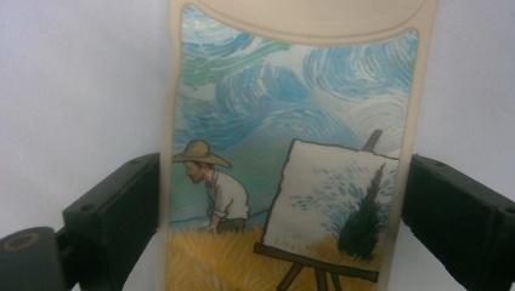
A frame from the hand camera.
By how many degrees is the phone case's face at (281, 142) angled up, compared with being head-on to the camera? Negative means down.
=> -6
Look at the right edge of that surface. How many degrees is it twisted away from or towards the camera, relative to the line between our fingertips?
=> 0°
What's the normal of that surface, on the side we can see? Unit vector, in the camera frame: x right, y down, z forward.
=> [0.01, 0.11, -0.99]
